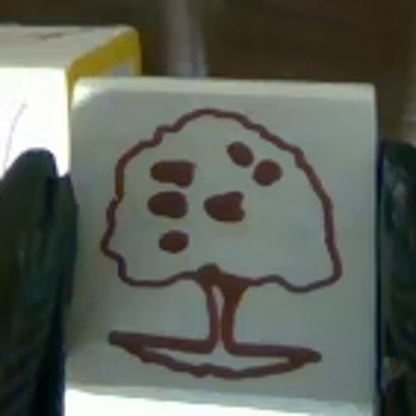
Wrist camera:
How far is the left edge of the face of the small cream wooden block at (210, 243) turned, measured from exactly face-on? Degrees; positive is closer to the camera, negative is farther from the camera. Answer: -5
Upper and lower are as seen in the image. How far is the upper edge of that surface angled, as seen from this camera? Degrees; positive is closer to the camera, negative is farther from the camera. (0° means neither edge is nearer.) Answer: 4
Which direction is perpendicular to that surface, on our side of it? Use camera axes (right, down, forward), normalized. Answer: [-0.08, 0.03, -1.00]
